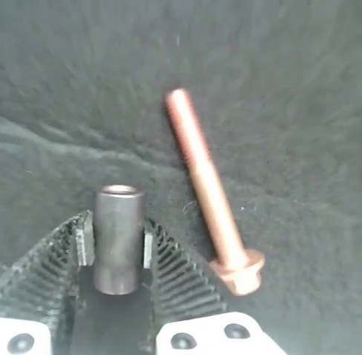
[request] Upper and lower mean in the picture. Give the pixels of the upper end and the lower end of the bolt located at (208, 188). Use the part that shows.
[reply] (173, 90) and (246, 294)
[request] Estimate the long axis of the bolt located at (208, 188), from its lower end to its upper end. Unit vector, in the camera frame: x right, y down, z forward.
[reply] [-0.33, -0.94, -0.07]
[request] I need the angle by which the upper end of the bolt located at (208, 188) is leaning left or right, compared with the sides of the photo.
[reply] 20 degrees left
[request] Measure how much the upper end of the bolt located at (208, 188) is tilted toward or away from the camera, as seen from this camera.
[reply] 8 degrees toward
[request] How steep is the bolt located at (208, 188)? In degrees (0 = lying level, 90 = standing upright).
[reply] 8 degrees
